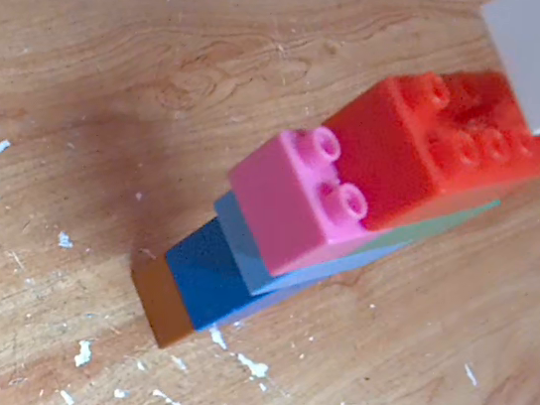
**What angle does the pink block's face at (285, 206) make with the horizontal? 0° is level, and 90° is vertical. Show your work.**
Normal (right, down, forward): (-0.56, 0.18, -0.81)
Up: (0.73, -0.46, -0.51)
Result: 86°

